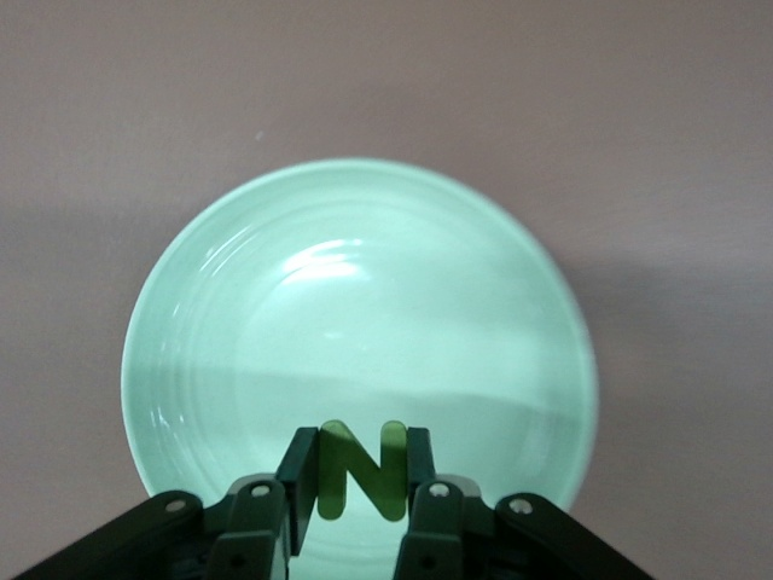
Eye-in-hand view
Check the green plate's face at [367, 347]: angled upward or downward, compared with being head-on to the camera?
down
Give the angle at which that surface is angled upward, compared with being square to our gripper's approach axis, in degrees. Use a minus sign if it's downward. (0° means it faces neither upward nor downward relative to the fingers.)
0
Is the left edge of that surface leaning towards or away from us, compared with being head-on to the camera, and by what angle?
away by 6°
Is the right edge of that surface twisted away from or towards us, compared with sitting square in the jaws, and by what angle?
towards by 4°
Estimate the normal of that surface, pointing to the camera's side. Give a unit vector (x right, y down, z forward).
x=-0.07, y=0.08, z=-0.99
